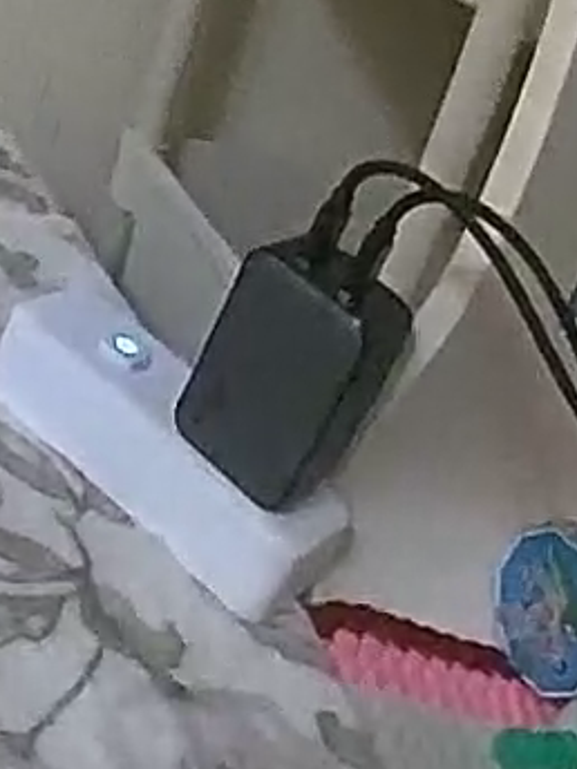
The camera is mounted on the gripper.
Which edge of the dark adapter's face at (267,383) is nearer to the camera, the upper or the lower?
Upper.

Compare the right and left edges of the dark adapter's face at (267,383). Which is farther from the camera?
Left.

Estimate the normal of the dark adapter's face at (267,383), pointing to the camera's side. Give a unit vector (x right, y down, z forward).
(-0.41, 0.24, -0.88)

